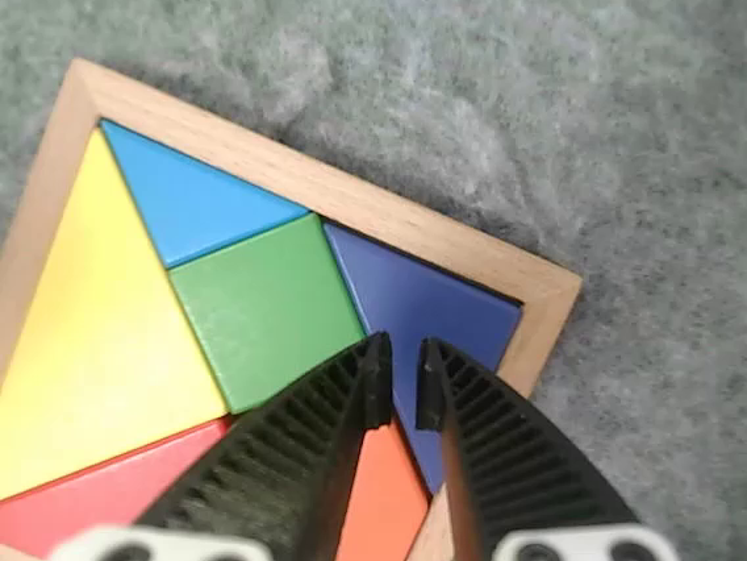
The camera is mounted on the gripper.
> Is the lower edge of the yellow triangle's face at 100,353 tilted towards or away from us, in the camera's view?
away
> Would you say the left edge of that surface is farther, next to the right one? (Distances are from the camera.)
yes
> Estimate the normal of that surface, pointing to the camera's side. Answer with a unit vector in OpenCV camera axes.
(-0.12, 0.16, -0.98)
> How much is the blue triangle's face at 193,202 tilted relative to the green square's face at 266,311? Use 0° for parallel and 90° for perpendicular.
1 degree
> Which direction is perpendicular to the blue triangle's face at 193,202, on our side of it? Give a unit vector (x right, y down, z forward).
(-0.06, 0.13, -0.99)
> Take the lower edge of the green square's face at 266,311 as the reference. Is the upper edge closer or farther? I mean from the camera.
closer
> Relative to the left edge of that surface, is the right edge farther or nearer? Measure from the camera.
nearer
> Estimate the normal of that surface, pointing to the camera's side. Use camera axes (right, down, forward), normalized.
(-0.09, 0.15, -0.99)
